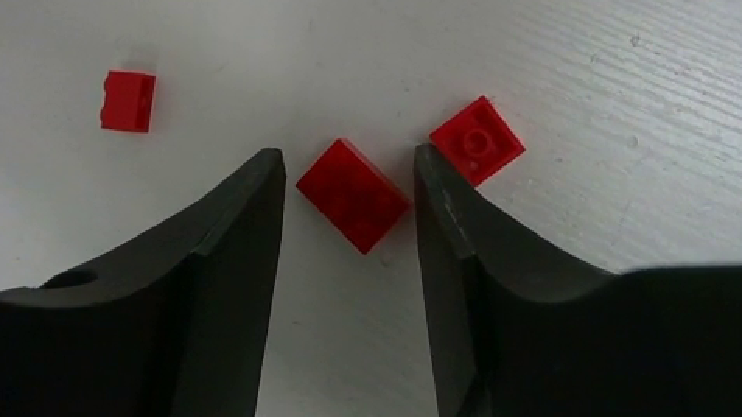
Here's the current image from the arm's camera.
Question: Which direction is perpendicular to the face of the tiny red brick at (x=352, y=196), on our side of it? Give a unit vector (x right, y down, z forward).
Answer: x=-0.19, y=0.09, z=-0.98

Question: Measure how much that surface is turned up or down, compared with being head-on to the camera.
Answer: down by 4 degrees

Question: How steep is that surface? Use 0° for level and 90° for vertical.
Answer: 1 degree

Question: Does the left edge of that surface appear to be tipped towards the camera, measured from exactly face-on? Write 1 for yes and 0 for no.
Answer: 0

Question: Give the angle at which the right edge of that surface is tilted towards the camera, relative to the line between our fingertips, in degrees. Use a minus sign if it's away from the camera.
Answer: 11

